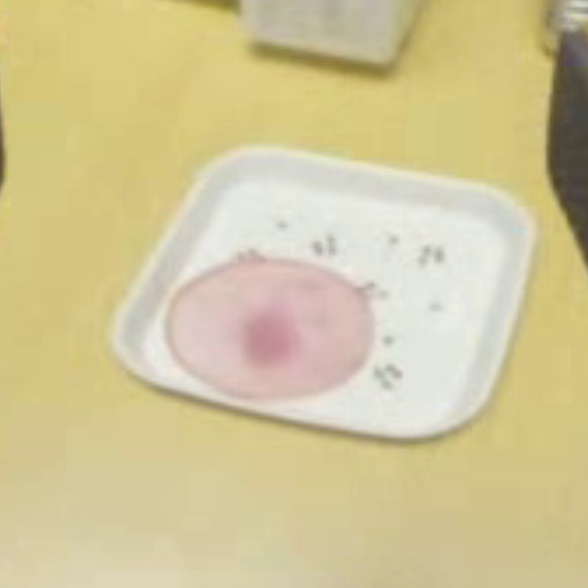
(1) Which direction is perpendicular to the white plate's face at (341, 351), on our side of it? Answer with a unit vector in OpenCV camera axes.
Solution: (0.04, -0.46, -0.89)
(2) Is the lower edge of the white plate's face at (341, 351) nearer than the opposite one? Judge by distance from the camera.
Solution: Yes.
